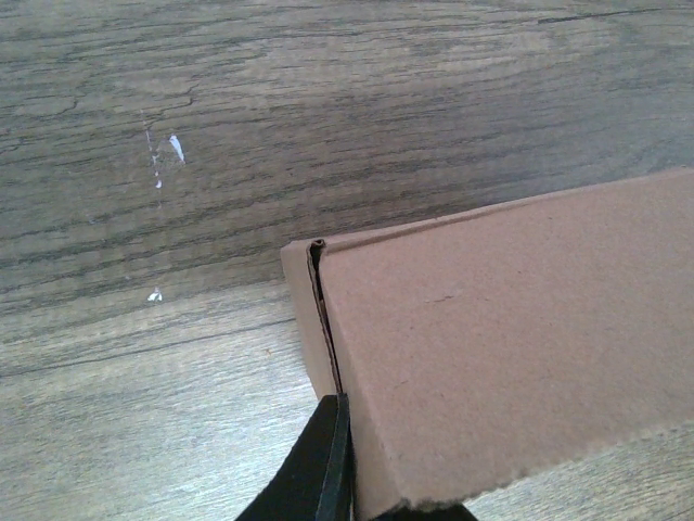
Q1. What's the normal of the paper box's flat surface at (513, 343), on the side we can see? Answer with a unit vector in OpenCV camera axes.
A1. (-0.07, -0.79, -0.61)

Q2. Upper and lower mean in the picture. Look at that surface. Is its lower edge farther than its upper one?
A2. no

